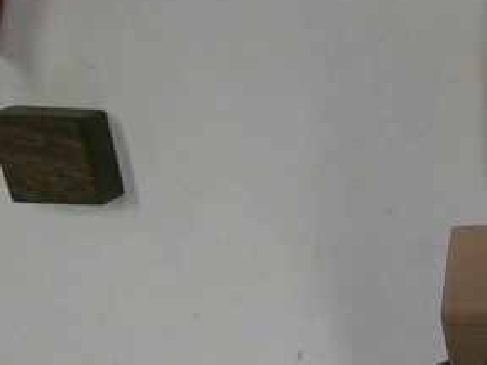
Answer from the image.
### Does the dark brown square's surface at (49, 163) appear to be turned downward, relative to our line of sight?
yes

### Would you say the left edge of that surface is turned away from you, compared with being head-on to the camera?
yes

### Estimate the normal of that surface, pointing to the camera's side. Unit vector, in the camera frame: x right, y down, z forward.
x=-0.33, y=0.32, z=-0.89

